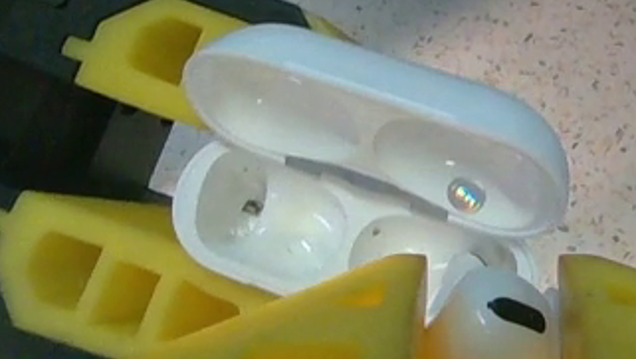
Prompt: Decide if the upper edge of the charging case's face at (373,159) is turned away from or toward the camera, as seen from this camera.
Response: Toward.

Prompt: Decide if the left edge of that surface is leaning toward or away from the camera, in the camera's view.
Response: Away.

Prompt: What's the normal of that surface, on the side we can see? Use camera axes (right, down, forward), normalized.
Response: x=-0.43, y=0.71, z=-0.56

